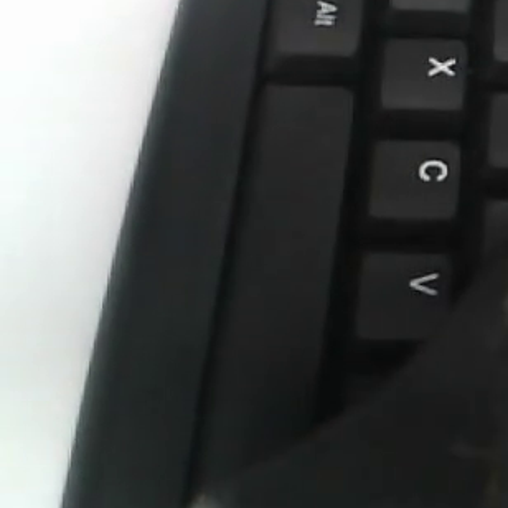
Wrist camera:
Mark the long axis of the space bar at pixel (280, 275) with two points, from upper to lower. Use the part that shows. (314, 84) and (241, 490)
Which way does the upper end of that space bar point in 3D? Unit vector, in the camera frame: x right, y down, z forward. x=0.15, y=-0.98, z=0.15
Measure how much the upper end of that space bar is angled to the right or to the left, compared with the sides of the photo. To the right by 10 degrees.
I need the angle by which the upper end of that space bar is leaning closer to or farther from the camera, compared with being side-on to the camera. Farther from the camera by 8 degrees.
